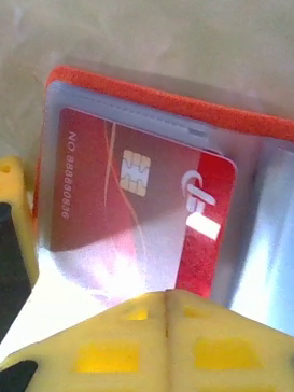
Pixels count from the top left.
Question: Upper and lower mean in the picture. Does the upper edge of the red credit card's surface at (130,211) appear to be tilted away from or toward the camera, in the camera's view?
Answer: Toward the camera.

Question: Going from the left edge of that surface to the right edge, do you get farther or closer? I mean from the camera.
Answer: Closer.

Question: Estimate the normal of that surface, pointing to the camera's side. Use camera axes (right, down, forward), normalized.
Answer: (-0.55, 0.33, -0.77)

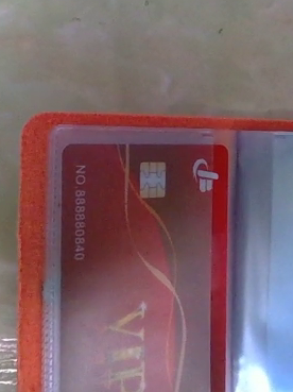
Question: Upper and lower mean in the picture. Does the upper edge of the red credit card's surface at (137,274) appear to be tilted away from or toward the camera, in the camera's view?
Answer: Toward the camera.

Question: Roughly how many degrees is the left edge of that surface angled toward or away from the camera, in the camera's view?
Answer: Toward the camera by 14°.

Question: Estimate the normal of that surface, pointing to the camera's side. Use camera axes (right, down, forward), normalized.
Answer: (0.24, 0.18, -0.95)

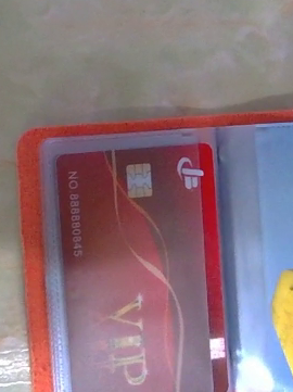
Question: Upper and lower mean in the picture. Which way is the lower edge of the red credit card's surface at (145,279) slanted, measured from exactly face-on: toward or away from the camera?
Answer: Away from the camera.

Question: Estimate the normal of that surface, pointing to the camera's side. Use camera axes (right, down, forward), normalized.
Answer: (0.37, 0.14, -0.92)

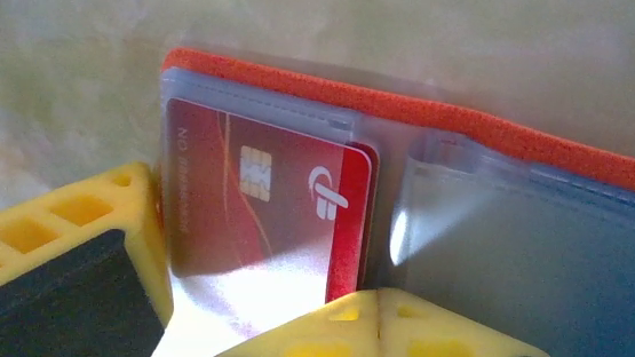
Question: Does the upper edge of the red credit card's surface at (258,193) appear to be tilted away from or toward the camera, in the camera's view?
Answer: Toward the camera.

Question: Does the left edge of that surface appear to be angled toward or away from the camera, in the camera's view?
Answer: Away from the camera.

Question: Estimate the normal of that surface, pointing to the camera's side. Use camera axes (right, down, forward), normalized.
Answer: (-0.51, 0.33, -0.79)

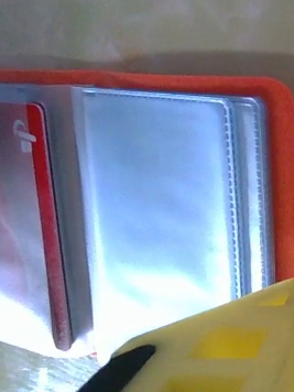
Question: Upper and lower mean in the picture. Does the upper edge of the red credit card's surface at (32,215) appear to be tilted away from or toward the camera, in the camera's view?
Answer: Toward the camera.

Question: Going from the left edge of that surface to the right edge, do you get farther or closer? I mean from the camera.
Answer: Closer.

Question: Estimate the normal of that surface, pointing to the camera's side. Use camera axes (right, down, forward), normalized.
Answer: (-0.66, 0.31, -0.69)

